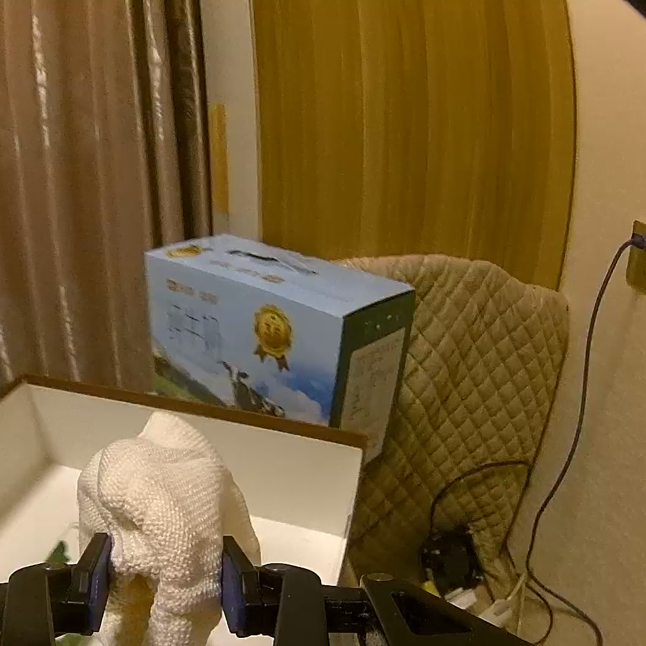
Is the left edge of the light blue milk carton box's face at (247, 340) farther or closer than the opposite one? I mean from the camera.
farther
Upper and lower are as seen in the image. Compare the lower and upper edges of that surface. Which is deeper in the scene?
lower
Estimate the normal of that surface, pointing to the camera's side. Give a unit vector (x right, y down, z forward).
[-0.61, 0.22, -0.76]
